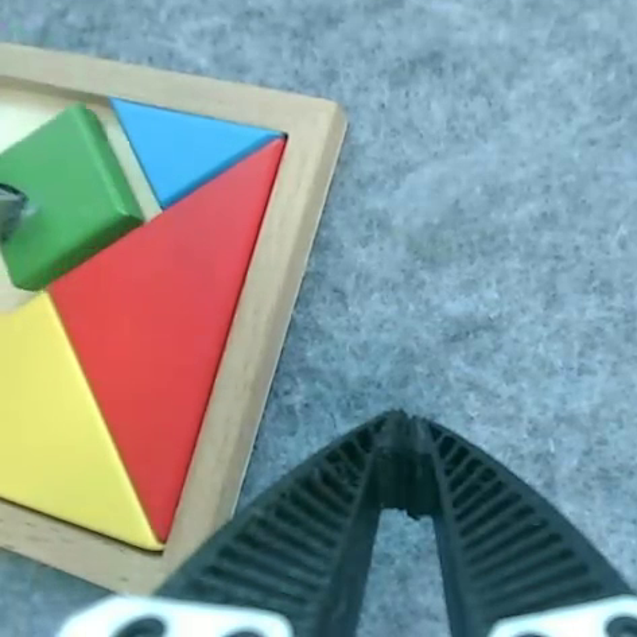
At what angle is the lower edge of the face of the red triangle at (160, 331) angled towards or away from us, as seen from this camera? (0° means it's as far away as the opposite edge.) 8 degrees towards us
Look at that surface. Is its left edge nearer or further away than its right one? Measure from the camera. Further away
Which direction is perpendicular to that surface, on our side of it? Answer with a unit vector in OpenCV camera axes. x=-0.34, y=-0.13, z=-0.93
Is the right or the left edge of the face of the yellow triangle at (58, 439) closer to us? The right edge
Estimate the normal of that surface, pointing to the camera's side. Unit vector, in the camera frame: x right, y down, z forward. x=-0.37, y=-0.12, z=-0.92
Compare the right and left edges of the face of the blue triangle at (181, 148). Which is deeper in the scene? The left edge
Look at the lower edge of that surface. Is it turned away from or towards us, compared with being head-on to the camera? Towards us
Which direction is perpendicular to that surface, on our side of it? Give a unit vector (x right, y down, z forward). x=-0.35, y=-0.18, z=-0.92
